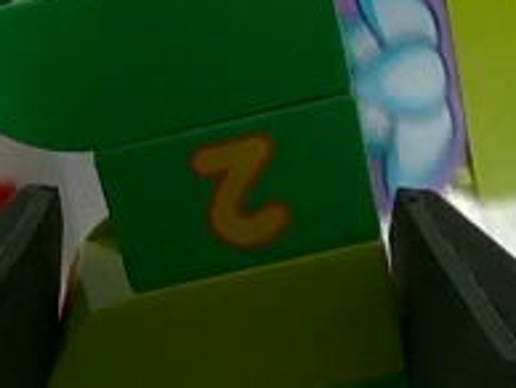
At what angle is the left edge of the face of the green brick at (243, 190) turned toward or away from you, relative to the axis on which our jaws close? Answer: 2 degrees toward
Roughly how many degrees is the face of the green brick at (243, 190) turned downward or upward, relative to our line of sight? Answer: 24 degrees down
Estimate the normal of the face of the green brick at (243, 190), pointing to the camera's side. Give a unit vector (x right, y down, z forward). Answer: x=0.06, y=0.42, z=-0.91
